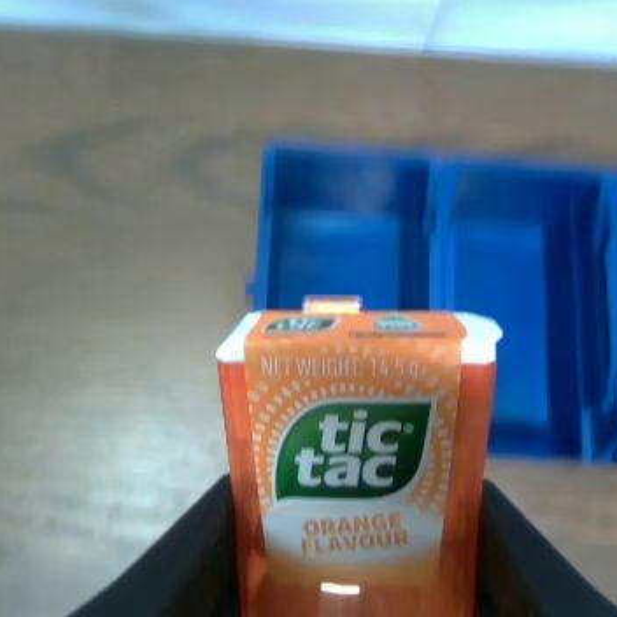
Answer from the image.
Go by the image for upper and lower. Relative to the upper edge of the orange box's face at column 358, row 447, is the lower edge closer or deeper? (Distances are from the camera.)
deeper
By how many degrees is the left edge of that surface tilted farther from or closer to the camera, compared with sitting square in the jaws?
closer by 3°
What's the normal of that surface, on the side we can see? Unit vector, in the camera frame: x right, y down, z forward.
[-0.08, 0.25, -0.97]
